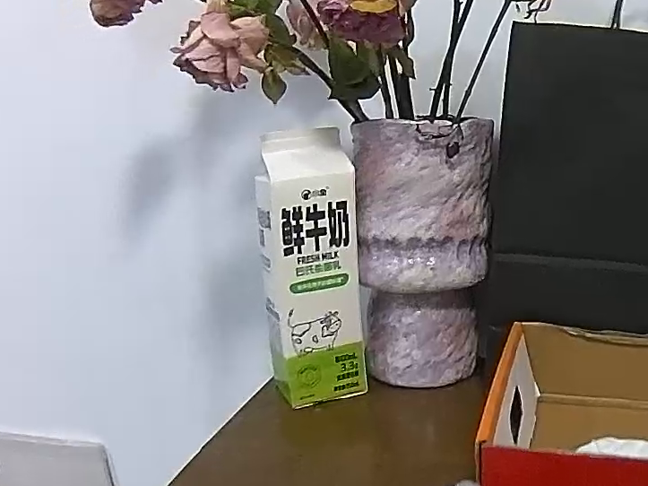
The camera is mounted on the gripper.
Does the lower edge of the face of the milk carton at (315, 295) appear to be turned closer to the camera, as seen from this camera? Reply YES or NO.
NO
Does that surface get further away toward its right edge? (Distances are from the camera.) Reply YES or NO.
YES
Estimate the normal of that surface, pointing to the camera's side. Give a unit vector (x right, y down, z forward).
x=0.27, y=0.14, z=-0.95
